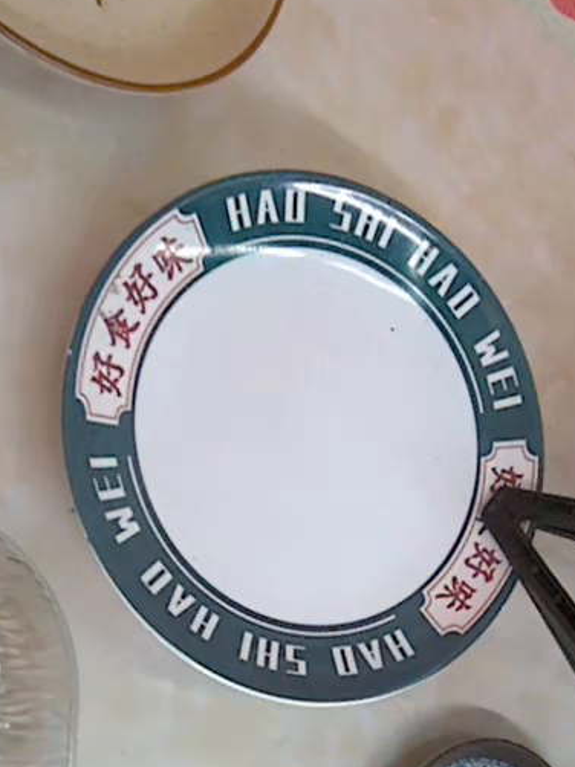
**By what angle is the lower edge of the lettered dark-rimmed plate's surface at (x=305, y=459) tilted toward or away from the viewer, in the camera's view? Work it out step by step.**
Normal (right, down, forward): (0.21, -0.27, -0.94)
Result: Toward the viewer by 12 degrees

